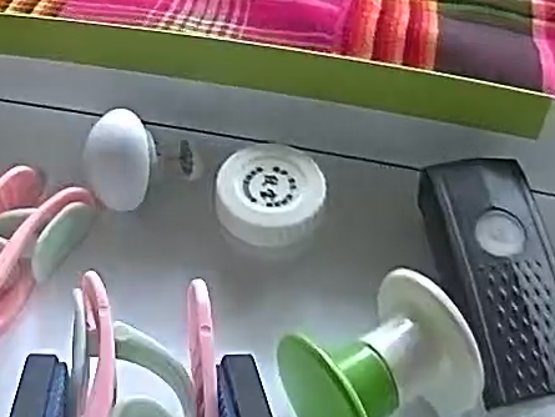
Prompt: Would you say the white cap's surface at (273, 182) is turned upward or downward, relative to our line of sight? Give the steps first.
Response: Normal (right, down, forward): (0.04, -0.60, -0.80)
Result: up

